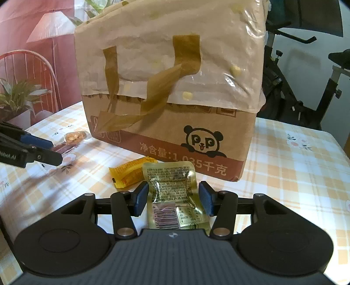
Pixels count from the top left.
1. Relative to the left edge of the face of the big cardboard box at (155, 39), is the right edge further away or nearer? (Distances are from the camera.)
nearer
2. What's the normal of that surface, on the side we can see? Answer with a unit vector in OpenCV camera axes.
(-0.47, 0.48, -0.74)
